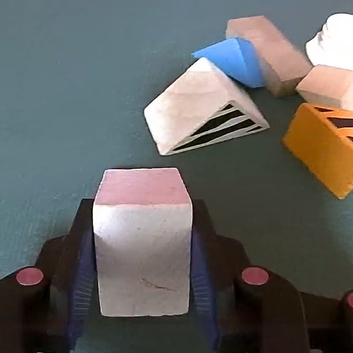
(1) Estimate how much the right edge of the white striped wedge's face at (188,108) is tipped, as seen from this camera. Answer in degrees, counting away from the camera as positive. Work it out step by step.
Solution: Normal (right, down, forward): x=-0.55, y=-0.16, z=-0.82
Result: -34
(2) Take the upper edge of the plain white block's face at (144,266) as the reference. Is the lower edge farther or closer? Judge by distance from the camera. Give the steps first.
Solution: Normal (right, down, forward): x=0.12, y=0.36, z=-0.92
Result: Farther
